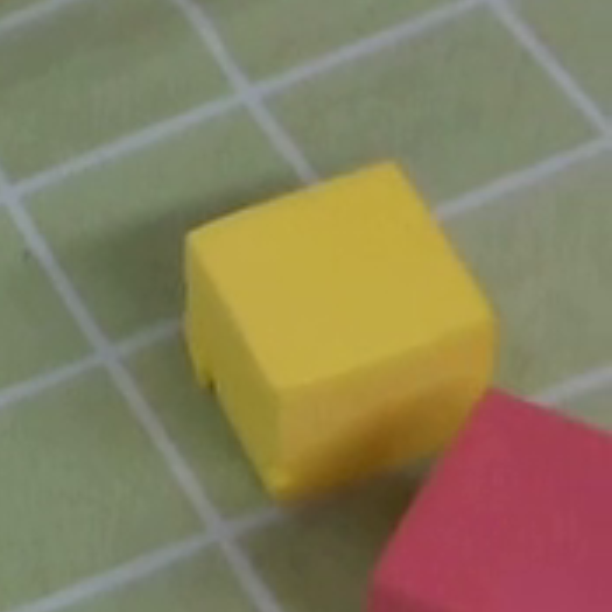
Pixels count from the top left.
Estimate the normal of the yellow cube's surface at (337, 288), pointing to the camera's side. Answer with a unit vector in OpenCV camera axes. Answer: [0.02, -0.53, -0.85]
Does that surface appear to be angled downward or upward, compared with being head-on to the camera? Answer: up
